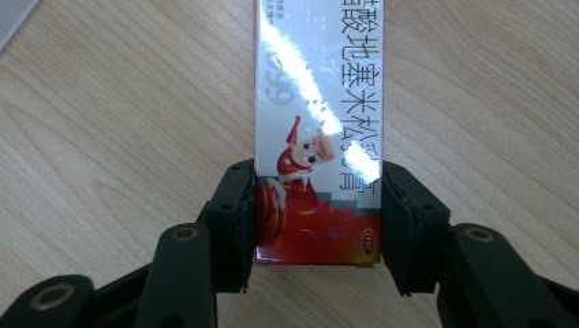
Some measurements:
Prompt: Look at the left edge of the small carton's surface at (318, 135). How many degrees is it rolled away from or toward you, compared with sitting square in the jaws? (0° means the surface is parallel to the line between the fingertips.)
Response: 4 deg away from me

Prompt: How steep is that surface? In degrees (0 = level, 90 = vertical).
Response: 3 deg

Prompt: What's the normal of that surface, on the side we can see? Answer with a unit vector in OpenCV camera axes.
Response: [-0.06, 0.03, -1.00]

